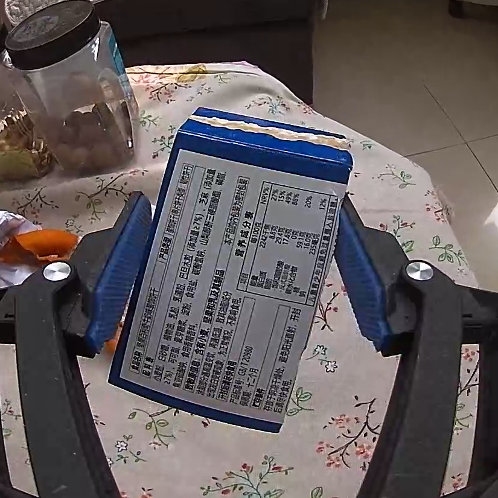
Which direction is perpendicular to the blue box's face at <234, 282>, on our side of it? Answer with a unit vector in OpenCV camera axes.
x=-0.07, y=-0.09, z=-0.99
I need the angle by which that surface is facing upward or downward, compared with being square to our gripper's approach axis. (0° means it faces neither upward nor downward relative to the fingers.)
up by 41 degrees
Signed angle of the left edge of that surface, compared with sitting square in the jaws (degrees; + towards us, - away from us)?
-6
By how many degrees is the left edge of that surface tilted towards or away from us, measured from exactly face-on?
away by 6 degrees
